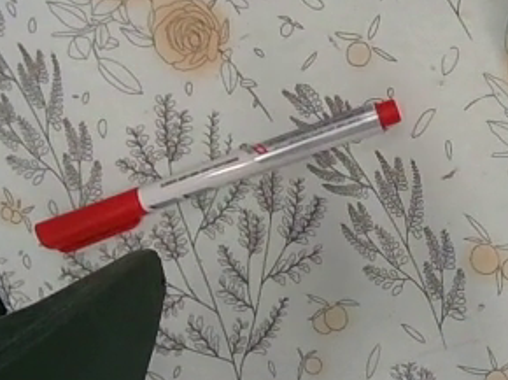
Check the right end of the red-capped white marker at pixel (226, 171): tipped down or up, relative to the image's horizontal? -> up
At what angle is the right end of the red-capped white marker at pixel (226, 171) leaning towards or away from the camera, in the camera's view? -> 12 deg towards the camera
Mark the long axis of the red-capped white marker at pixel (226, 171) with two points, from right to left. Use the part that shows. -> (397, 107) and (40, 242)
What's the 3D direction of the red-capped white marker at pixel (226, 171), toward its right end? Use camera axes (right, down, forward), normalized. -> x=0.92, y=-0.35, z=-0.16
